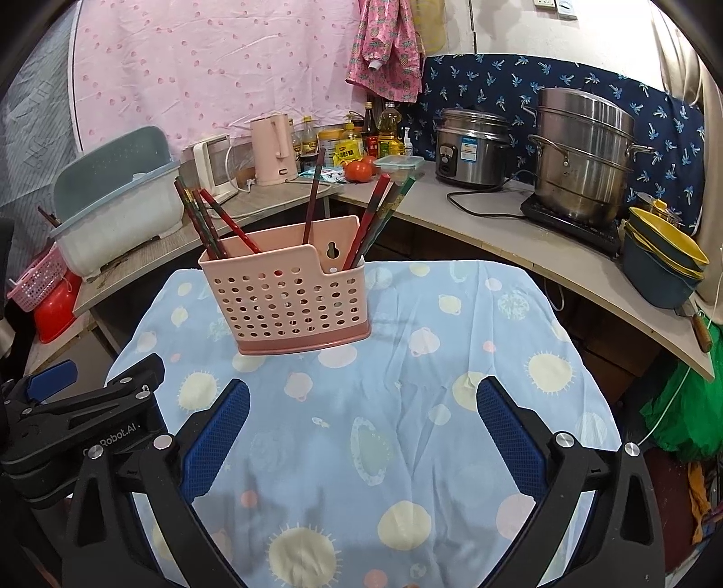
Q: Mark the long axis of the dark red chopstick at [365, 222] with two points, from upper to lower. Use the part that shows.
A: [387, 174] and [344, 271]
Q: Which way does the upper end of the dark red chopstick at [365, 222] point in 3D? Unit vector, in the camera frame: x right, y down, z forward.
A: (0.31, -0.57, -0.76)
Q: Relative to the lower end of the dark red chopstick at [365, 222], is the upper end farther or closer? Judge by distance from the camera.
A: Closer.
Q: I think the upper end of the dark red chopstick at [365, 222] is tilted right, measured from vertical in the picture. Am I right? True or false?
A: True.
